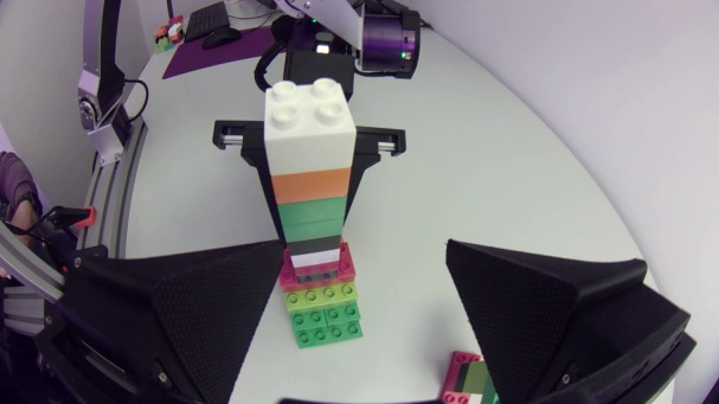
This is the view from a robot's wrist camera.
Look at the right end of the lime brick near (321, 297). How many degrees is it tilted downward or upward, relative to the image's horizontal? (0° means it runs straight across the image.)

10° upward

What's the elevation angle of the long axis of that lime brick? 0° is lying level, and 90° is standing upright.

6°

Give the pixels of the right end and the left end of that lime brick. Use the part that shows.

(356, 290) and (285, 303)

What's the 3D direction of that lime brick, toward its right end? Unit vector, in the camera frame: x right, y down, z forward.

(0.97, -0.19, 0.12)

